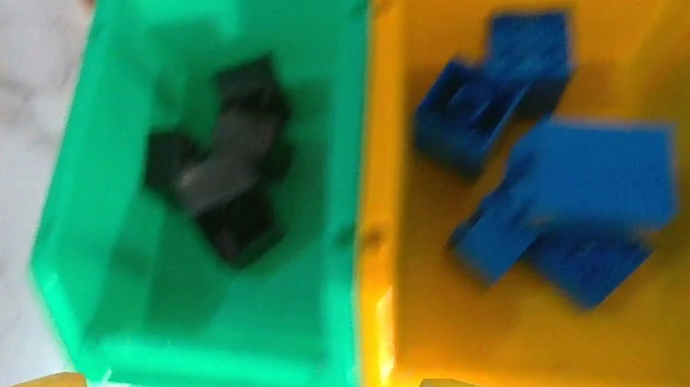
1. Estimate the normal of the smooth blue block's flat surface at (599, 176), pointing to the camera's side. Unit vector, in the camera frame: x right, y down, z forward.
[-0.07, -0.30, -0.95]
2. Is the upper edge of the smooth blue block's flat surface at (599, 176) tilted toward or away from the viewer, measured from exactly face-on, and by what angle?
20 degrees away from the viewer
